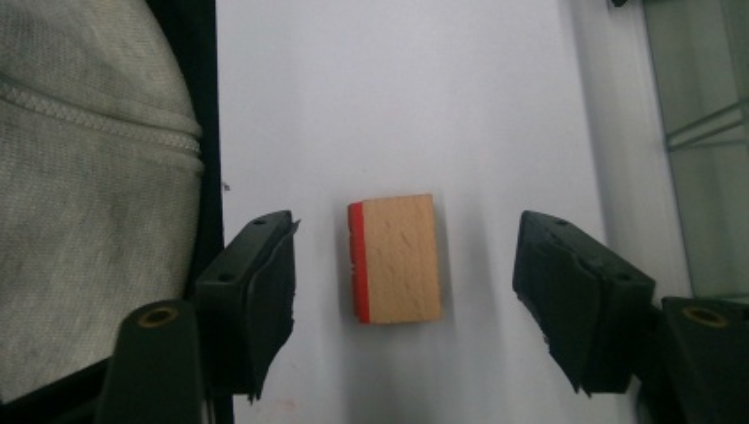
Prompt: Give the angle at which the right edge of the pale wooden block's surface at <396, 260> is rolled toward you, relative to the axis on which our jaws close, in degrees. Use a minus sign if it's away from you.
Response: 7

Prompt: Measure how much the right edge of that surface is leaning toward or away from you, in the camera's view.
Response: 3 deg toward me

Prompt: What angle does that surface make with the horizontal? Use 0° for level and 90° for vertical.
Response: 1 deg

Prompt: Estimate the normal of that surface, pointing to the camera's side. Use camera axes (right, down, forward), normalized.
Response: x=-0.11, y=-0.03, z=-0.99

